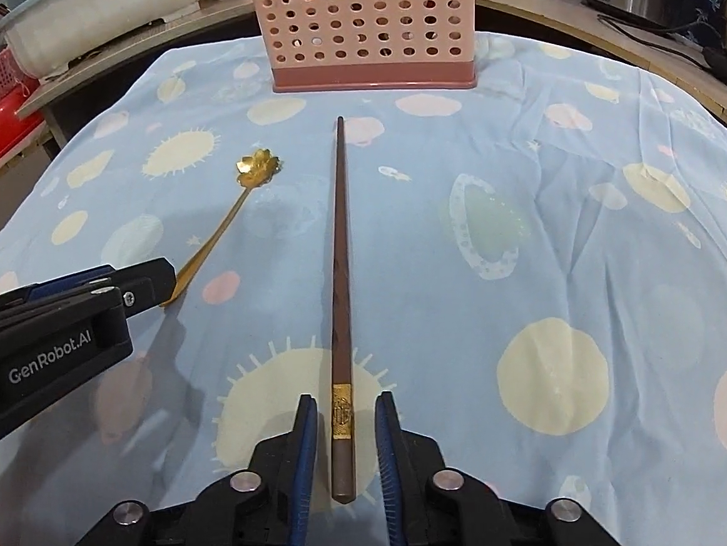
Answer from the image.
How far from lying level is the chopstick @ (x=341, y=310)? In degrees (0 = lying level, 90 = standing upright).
1 degree

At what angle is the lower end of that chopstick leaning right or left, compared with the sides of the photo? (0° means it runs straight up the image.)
0 degrees

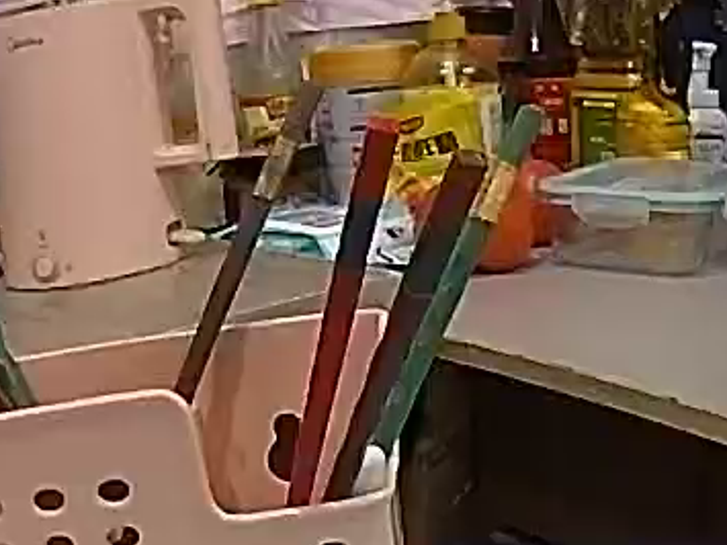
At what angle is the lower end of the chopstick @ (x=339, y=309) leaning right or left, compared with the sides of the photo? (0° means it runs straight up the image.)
13 degrees left

